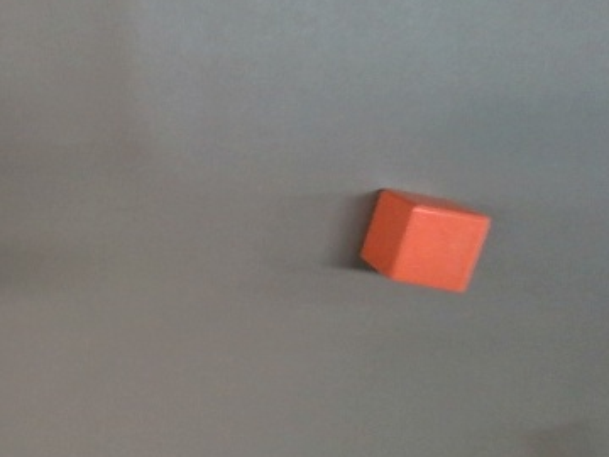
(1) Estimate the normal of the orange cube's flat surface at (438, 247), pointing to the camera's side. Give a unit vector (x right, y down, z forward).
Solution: [0.28, 0.18, -0.94]
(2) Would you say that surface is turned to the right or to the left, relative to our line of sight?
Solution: Right
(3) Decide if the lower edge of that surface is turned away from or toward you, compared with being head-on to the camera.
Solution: Away
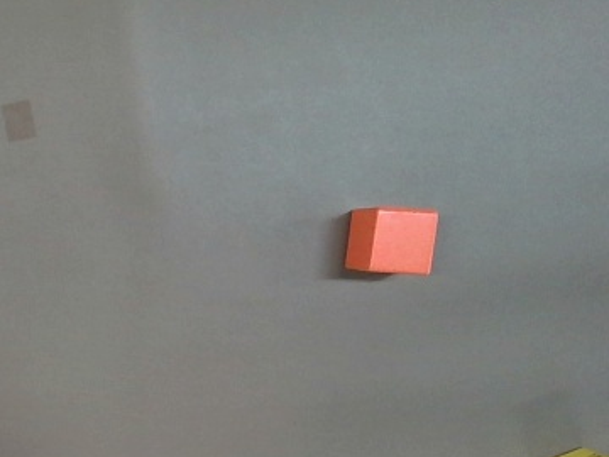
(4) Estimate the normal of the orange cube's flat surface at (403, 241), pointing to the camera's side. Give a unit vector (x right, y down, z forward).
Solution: [0.29, -0.08, -0.95]
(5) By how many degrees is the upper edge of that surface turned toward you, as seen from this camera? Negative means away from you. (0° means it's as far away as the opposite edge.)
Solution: -3
